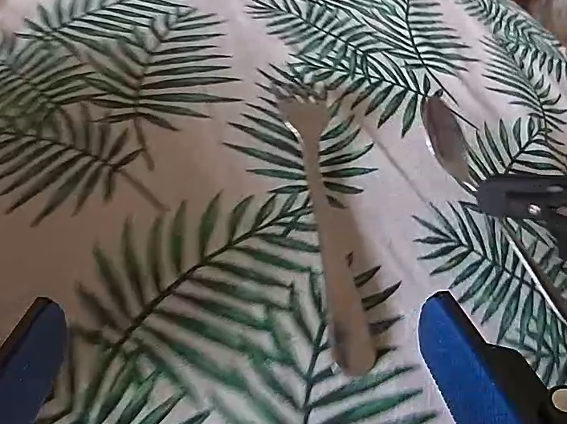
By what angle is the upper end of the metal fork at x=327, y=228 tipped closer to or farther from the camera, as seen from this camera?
Farther from the camera by 36 deg.
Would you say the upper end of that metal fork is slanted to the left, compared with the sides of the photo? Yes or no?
Yes.
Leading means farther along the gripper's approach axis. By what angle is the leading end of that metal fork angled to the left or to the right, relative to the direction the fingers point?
To the left by 4 deg.
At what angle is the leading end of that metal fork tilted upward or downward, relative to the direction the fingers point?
Upward by 34 deg.
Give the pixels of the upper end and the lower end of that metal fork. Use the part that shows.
x=296, y=82 and x=354, y=375
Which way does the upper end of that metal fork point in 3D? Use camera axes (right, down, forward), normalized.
(-0.12, -0.81, 0.58)
